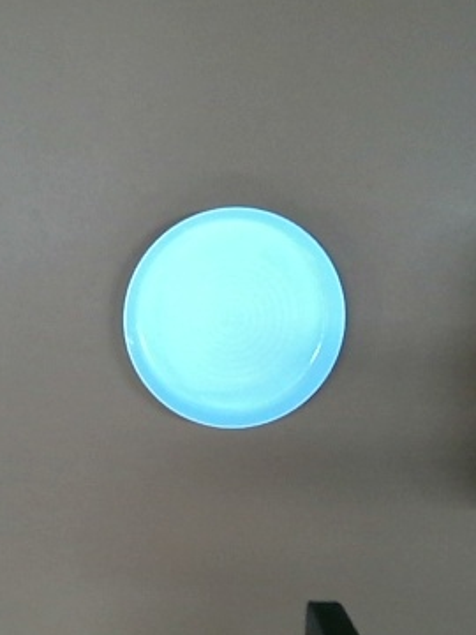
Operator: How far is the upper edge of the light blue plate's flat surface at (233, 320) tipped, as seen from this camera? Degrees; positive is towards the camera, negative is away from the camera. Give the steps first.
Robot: Normal (right, down, forward): x=0.09, y=0.07, z=-0.99
Result: 4
